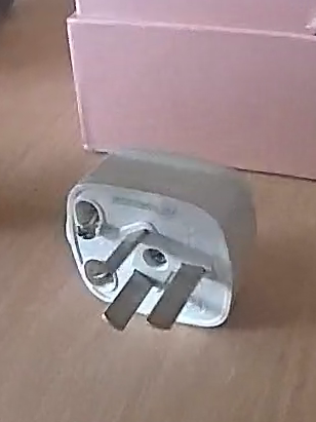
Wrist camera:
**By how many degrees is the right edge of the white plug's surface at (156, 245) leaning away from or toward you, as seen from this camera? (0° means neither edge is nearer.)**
26 deg toward

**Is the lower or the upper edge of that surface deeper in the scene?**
Lower

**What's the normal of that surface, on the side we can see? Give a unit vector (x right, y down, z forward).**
(-0.38, 0.46, -0.80)

